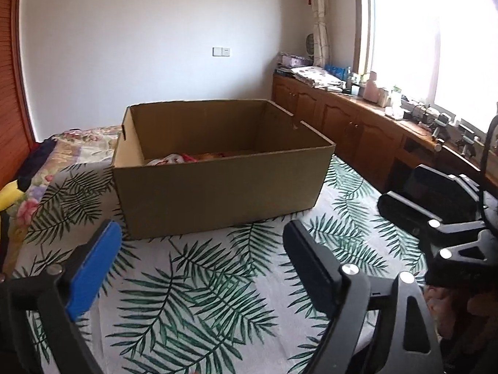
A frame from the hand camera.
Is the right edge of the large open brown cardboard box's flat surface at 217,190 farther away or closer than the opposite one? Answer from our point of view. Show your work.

Normal (right, down, forward): (0.38, 0.62, -0.68)
Result: farther away

